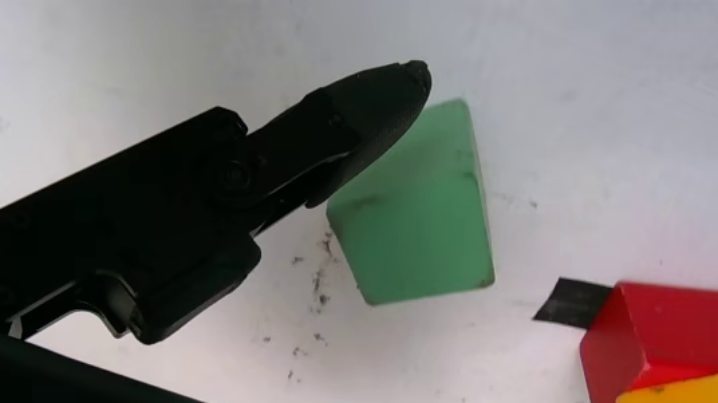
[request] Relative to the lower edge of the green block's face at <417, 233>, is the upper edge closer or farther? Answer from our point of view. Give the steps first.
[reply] Normal (right, down, forward): [-0.08, 0.52, -0.85]
Result: Closer
